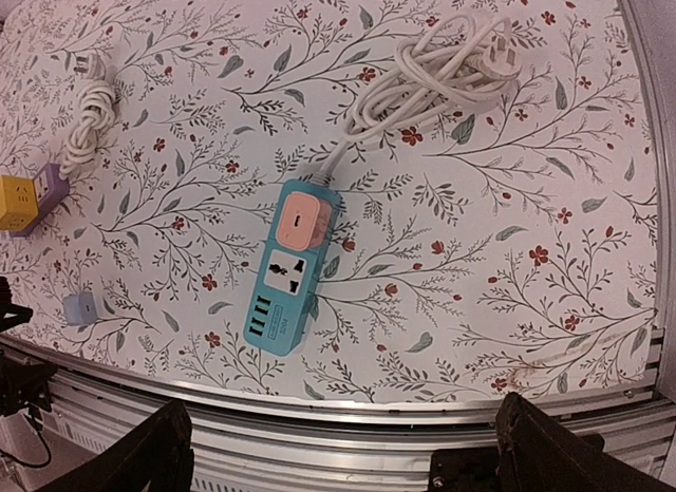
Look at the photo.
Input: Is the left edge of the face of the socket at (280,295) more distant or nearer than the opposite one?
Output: more distant
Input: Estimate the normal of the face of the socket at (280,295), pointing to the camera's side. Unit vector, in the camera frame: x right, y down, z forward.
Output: [-0.19, 0.05, -0.98]
